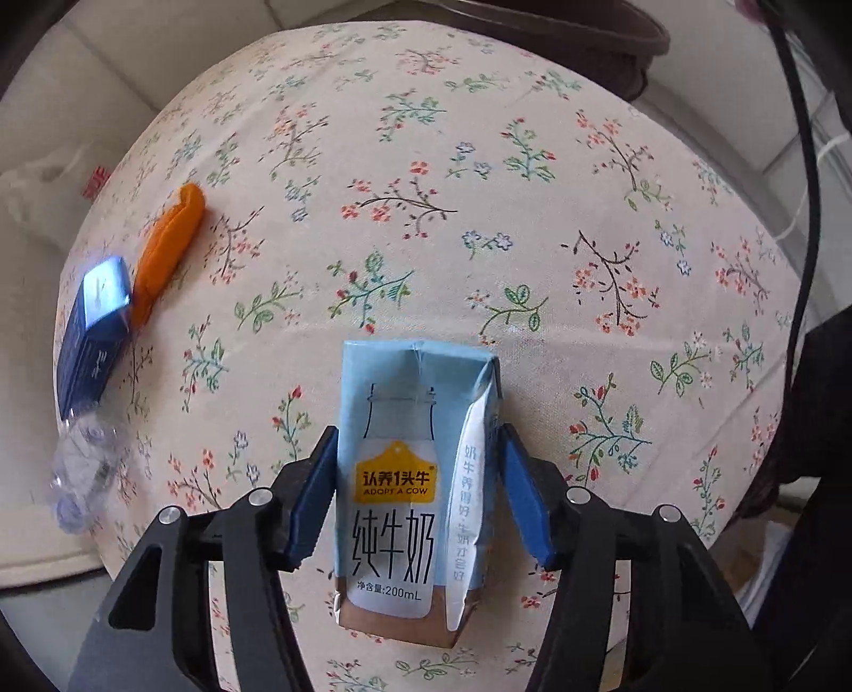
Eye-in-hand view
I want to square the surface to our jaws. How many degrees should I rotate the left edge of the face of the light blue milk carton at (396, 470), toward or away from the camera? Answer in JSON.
{"turn": "toward", "degrees": 4}
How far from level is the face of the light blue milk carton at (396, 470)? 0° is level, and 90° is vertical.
5°
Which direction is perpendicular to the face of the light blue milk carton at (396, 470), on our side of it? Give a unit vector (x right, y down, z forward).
x=-0.04, y=-0.19, z=-0.98
